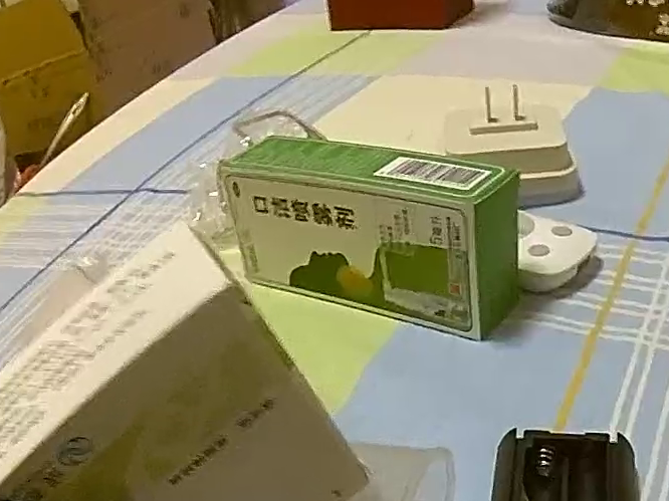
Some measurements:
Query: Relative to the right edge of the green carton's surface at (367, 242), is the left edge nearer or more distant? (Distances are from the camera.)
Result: More distant
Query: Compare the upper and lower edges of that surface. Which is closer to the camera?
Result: Upper
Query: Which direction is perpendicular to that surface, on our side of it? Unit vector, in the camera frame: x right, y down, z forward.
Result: (-0.61, 0.45, -0.65)
